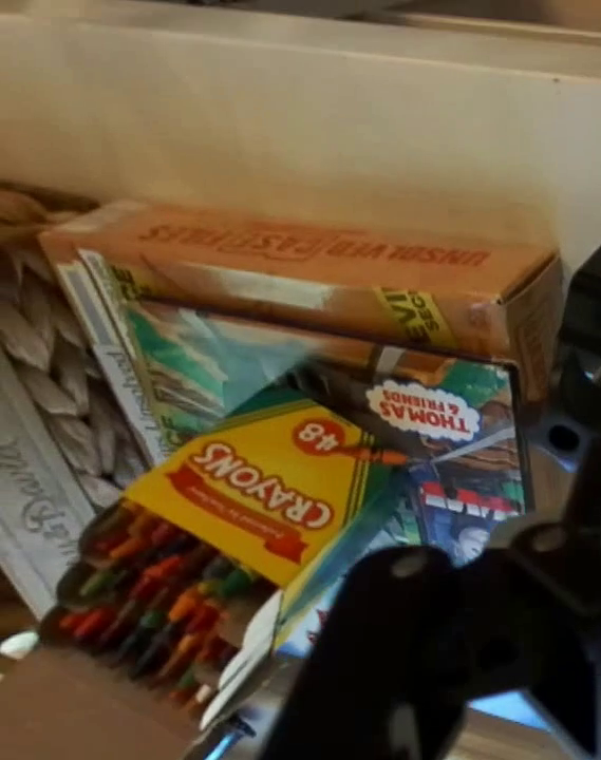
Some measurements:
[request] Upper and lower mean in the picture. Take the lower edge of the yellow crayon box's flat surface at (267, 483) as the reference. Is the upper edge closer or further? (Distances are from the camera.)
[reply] further
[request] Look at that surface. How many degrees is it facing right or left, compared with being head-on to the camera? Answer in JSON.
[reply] {"direction": "right", "degrees": 5}
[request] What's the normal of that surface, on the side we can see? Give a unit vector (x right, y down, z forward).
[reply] (0.11, -0.69, -0.72)
